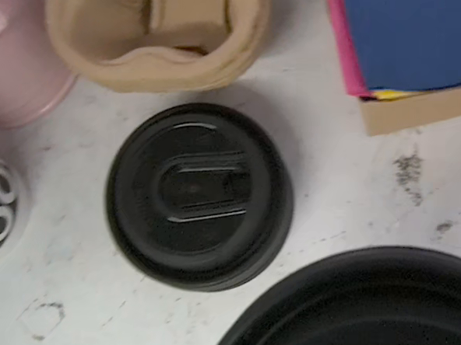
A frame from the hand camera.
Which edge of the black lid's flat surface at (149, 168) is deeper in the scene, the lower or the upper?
upper

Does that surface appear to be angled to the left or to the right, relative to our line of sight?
left

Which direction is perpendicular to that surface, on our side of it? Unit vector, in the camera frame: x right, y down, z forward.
[-0.20, -0.24, -0.95]

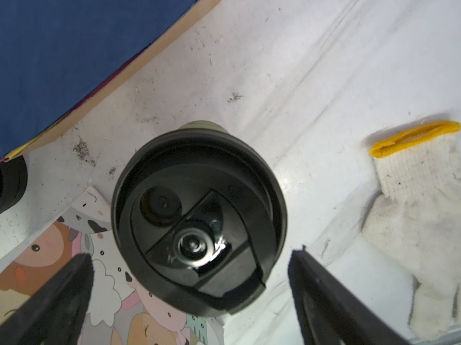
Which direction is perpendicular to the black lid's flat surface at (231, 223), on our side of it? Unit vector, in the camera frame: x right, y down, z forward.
[0.02, 0.35, -0.94]

